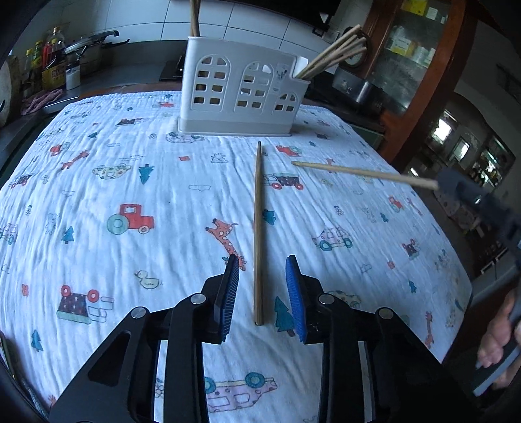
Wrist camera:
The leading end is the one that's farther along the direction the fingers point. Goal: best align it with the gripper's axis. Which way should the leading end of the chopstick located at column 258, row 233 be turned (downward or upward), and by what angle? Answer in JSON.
{"turn": "down", "degrees": 34}
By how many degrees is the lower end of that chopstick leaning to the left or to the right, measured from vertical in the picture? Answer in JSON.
{"direction": "none", "degrees": 0}
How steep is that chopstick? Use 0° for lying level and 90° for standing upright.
1 degree
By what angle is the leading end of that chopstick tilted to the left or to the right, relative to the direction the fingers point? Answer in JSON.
{"direction": "none", "degrees": 0}
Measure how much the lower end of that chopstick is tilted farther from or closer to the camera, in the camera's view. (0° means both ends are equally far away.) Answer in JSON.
{"direction": "closer", "degrees": 44}
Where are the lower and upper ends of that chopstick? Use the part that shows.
column 257, row 325 and column 259, row 141
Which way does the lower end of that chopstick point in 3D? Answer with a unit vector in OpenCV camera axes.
(0.00, 0.76, -0.65)
